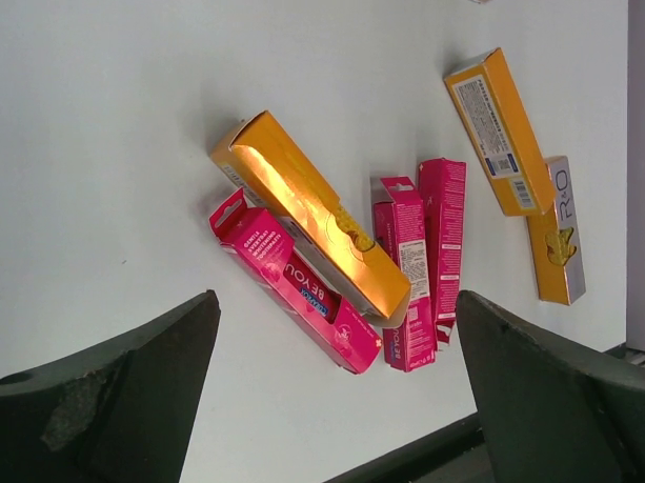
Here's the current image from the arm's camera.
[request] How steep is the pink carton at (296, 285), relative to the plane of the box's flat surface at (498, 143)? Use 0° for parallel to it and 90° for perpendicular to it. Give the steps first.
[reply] Ends: upper (222, 203); lower (370, 366)
Axis, lower to upper (right, down, forward): [-0.58, -0.72, -0.38]
Other normal: [-0.61, 0.64, -0.47]
Result: 4°
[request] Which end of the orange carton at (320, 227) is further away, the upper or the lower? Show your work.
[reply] Ends: upper (232, 129); lower (404, 320)
Axis, lower to upper (right, down, forward): [-0.62, -0.68, -0.39]
Result: Lower
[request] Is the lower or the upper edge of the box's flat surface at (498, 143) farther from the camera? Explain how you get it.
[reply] Normal (right, down, forward): [-0.61, 0.64, -0.47]
Result: Lower
